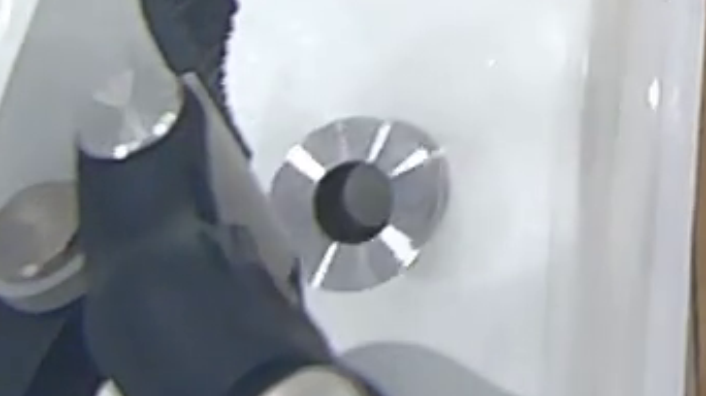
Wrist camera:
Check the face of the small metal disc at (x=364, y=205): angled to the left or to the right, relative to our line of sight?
To the left

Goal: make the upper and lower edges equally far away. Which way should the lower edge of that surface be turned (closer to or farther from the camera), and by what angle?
Turn it closer to the camera by 4 degrees

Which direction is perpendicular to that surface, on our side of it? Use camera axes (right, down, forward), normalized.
x=-0.22, y=0.05, z=-0.97

